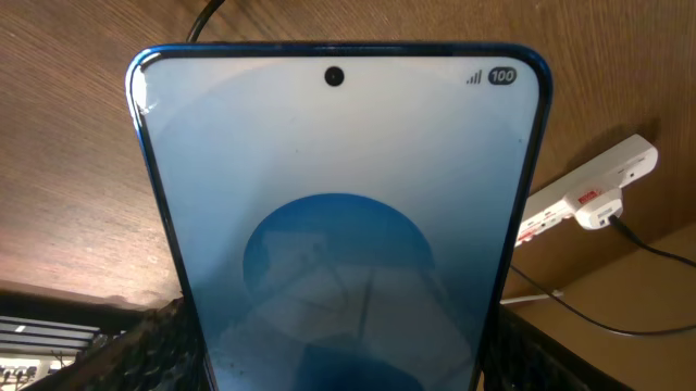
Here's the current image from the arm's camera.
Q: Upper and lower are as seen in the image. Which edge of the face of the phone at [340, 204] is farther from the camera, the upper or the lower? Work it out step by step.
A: Normal (right, down, forward): [-0.03, 0.42, -0.91]
Result: Lower.
